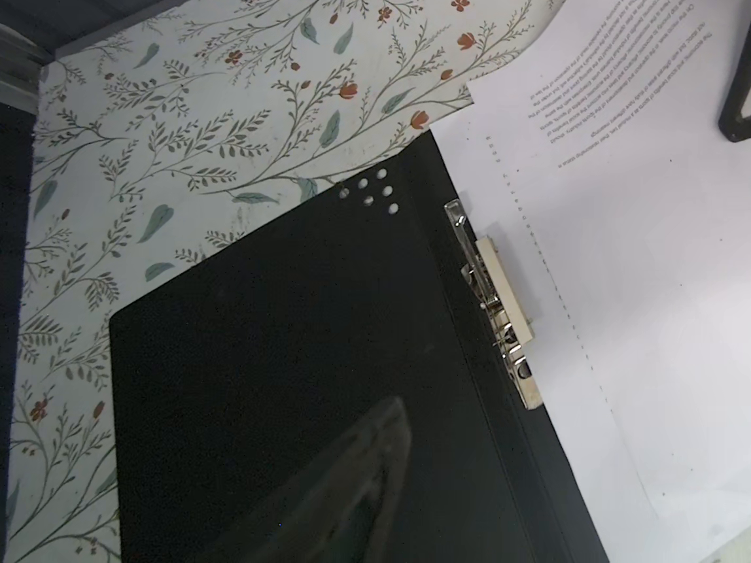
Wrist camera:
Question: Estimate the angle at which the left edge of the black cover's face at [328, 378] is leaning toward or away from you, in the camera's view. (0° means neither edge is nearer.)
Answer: 38 deg away from me

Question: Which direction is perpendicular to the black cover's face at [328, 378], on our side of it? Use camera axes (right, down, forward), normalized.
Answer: x=-0.57, y=-0.17, z=-0.81

